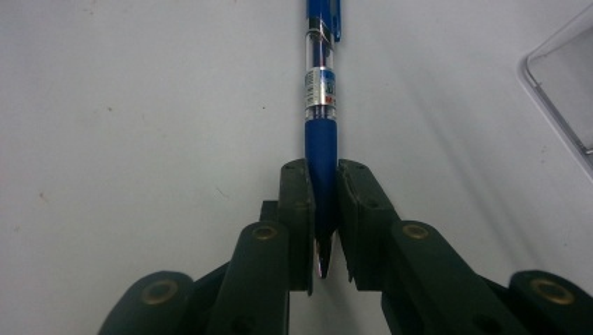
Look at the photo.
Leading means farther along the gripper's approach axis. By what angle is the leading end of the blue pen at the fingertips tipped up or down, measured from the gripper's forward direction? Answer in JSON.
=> {"direction": "up", "degrees": 63}
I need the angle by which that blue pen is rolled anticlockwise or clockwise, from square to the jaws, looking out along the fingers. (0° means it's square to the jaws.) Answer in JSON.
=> {"direction": "anticlockwise", "degrees": 1}
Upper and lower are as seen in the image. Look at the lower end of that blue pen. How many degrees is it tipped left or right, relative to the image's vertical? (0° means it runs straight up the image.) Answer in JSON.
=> {"direction": "right", "degrees": 2}
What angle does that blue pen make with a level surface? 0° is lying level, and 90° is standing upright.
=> 4°
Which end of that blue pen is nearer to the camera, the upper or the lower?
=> lower
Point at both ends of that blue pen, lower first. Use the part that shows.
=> (x=325, y=277) and (x=318, y=0)
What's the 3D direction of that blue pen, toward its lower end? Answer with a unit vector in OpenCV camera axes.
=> x=0.01, y=0.99, z=-0.16
